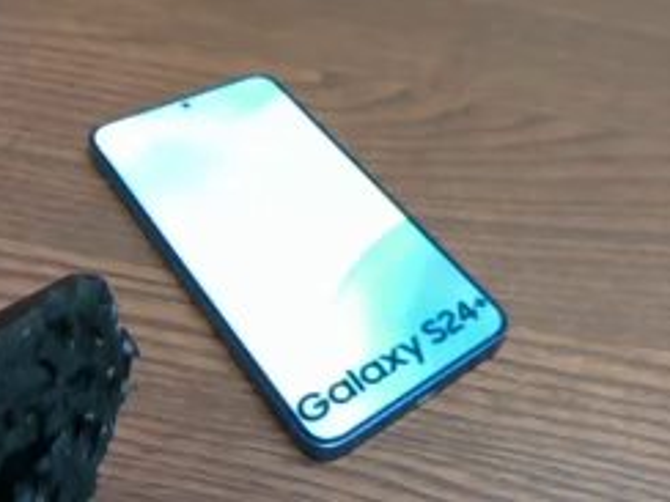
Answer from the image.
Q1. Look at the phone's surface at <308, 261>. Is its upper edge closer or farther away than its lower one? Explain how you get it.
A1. Normal (right, down, forward): (0.05, -0.67, -0.74)
Result: farther away

